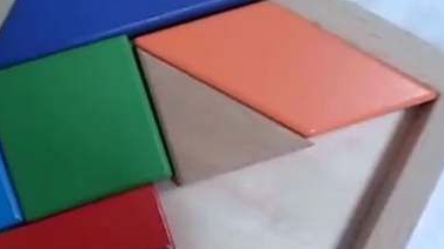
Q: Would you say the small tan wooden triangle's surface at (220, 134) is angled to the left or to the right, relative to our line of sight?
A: right
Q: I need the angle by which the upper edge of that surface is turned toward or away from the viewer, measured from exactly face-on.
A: 5 degrees away
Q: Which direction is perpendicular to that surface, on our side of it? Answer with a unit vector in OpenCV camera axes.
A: (0.22, -0.10, -0.97)
